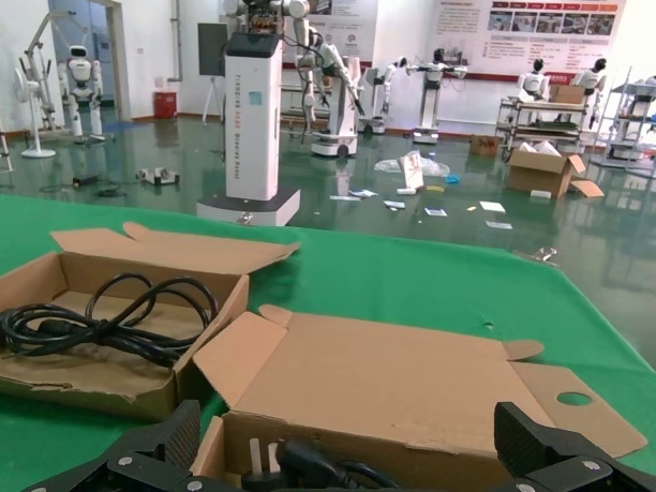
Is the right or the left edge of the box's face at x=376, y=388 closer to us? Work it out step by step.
Normal (right, down, forward): (0.10, -0.98, -0.17)
Result: Left.
